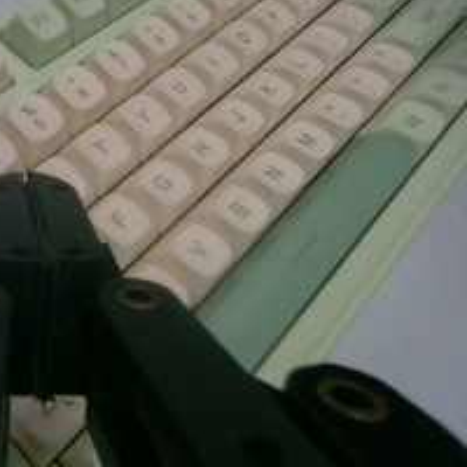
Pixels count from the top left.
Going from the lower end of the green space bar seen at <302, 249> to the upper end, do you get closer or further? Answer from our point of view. Further.
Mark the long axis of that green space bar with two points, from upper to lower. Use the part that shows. <398, 142> and <217, 344>
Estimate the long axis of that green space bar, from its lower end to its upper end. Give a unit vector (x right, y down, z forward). x=0.52, y=-0.58, z=0.63
